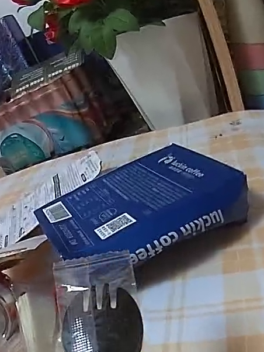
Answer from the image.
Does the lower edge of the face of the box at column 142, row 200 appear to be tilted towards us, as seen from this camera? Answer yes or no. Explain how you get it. Normal (right, down, forward): x=-0.33, y=-0.86, z=-0.40
Result: yes
